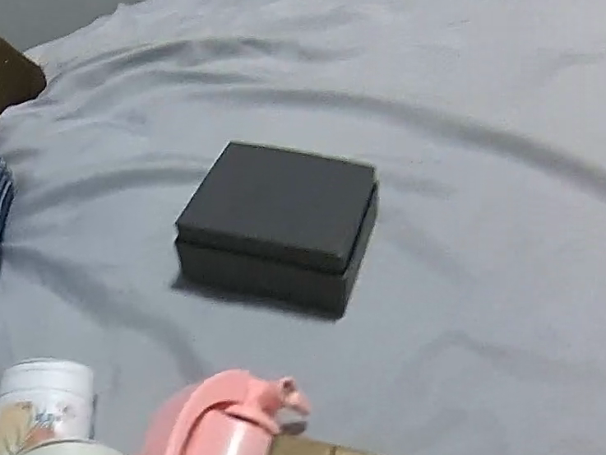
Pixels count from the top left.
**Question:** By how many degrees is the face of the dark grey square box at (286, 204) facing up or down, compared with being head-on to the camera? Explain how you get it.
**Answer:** Normal (right, down, forward): (-0.02, -0.76, -0.65)
Result: Up by 51°

